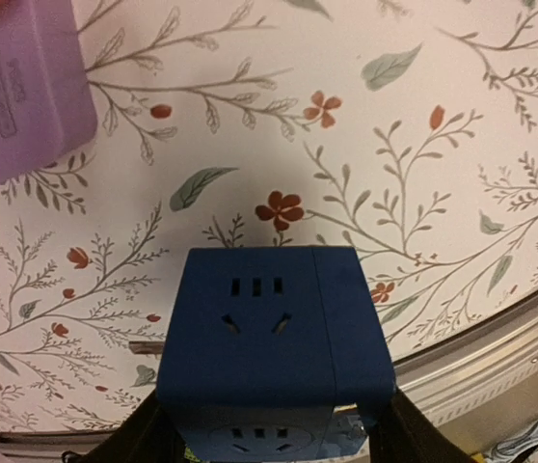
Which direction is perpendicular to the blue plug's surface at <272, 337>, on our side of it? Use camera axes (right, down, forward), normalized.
[-0.03, -0.82, -0.58]

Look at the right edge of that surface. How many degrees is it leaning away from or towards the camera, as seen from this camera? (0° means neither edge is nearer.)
towards the camera by 2 deg

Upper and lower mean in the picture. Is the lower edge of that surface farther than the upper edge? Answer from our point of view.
nope

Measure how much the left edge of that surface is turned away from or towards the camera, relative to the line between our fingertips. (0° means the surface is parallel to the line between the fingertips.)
away from the camera by 1 deg

